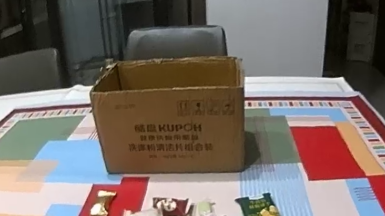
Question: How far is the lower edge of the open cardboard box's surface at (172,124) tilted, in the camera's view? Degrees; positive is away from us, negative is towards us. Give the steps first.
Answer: Normal (right, down, forward): x=-0.10, y=0.45, z=-0.89
Result: 30

